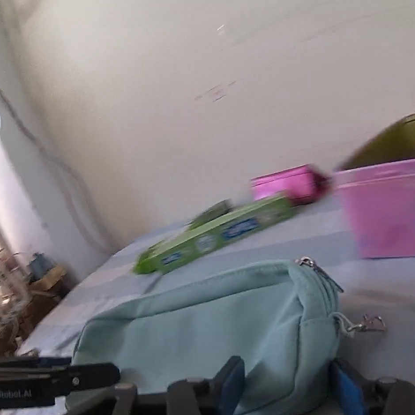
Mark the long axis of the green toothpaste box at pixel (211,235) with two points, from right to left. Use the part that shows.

(290,202) and (134,272)

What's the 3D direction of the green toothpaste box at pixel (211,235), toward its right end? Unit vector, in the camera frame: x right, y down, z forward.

[0.87, -0.40, -0.28]

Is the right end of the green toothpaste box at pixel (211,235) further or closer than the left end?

closer

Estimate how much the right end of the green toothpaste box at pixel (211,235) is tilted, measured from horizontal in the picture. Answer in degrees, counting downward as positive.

-24

